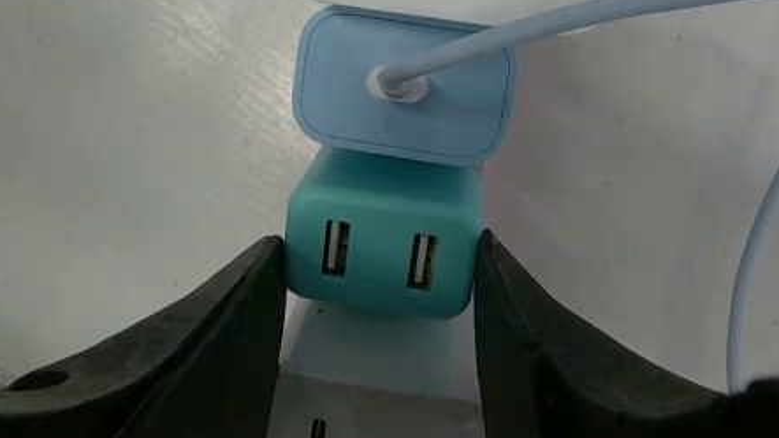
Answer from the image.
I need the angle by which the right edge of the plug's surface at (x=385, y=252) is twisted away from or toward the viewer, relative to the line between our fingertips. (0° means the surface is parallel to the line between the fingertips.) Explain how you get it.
Normal (right, down, forward): x=-0.13, y=0.34, z=-0.93
Line between the fingertips: x=1.00, y=0.00, z=-0.03
Result: toward by 5 degrees
